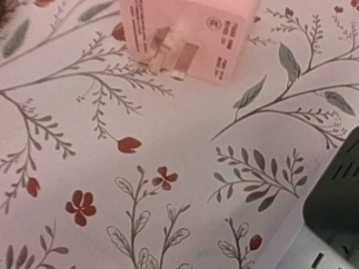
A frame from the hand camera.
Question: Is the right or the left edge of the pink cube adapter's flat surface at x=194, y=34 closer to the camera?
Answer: The right edge.

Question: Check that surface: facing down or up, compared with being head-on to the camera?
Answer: Down.

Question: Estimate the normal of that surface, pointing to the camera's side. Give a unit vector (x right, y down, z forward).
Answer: x=-0.30, y=0.89, z=-0.34

